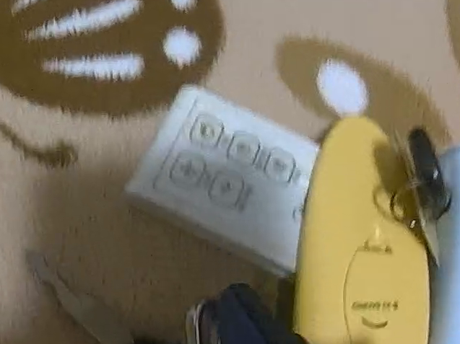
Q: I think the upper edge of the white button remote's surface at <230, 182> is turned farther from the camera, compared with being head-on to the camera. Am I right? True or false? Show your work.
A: Normal (right, down, forward): [0.19, -0.38, -0.90]
Result: True
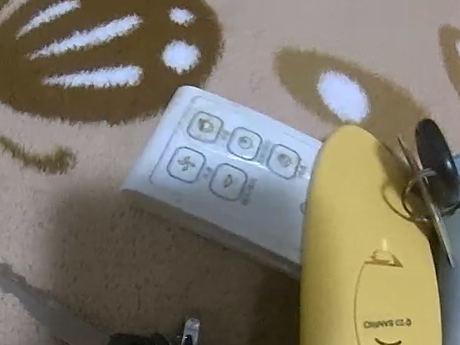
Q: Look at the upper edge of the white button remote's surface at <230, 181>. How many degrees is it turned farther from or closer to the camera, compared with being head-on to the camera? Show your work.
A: Normal (right, down, forward): [0.16, -0.47, -0.87]
Result: 27° farther
